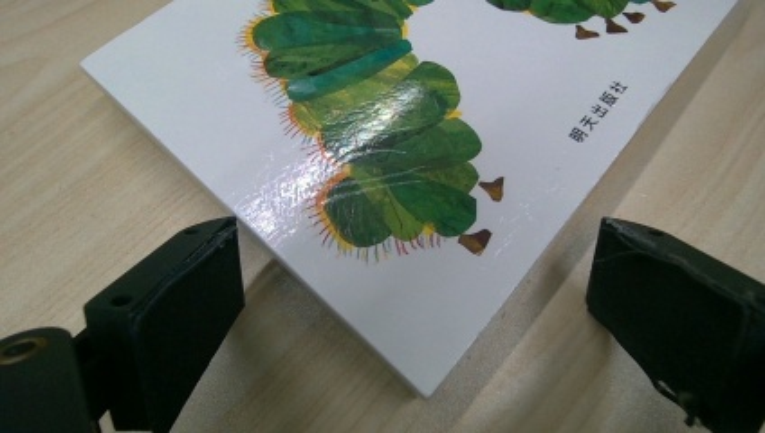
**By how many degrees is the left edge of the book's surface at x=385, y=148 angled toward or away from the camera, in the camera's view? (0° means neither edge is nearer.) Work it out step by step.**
Normal (right, down, forward): [0.02, -0.37, -0.93]
Result: 2 degrees toward the camera

